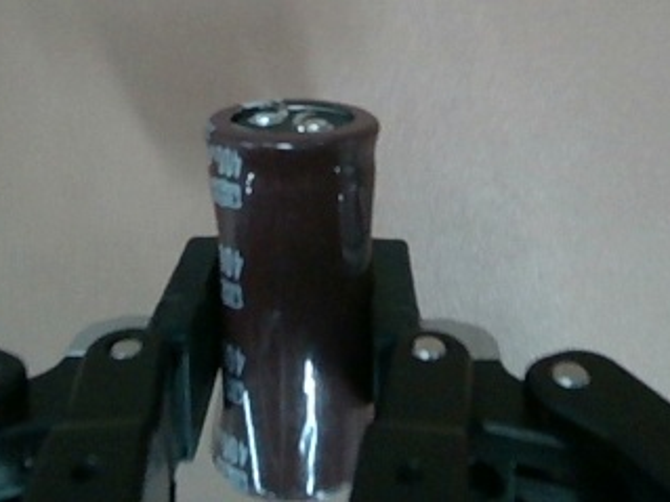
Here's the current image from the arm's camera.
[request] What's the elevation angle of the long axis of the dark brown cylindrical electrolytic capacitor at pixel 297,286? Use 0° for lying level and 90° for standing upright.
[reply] 2 degrees
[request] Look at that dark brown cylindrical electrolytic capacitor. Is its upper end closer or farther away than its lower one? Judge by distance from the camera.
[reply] closer
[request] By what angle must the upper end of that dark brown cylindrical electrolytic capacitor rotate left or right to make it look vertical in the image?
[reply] turn it right by 1 degree
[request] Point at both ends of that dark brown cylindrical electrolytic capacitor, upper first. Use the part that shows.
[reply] 293,101 and 301,498
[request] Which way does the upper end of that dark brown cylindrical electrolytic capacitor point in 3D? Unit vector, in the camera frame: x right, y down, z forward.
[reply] [-0.01, -0.92, -0.40]
